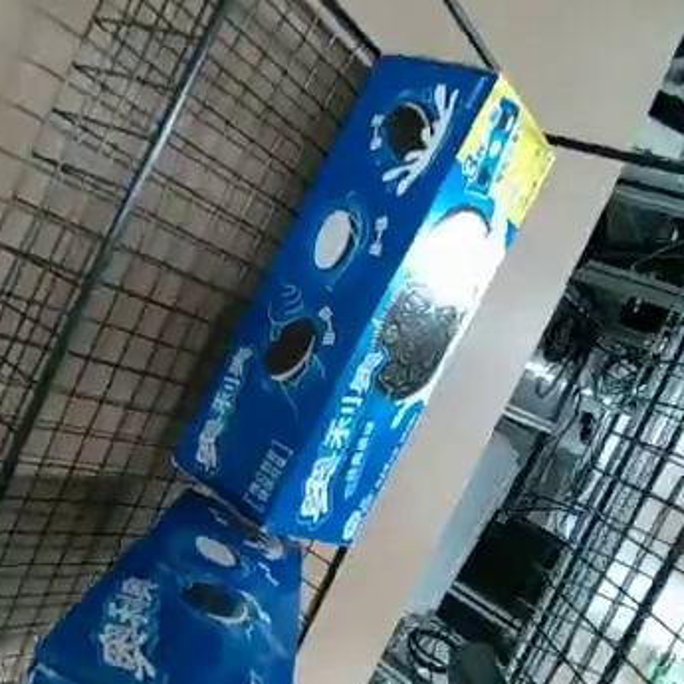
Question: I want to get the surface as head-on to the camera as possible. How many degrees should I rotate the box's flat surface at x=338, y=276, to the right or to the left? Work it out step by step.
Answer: Normal (right, down, forward): (-0.45, -0.28, -0.85)
Result: Turn it 29° right

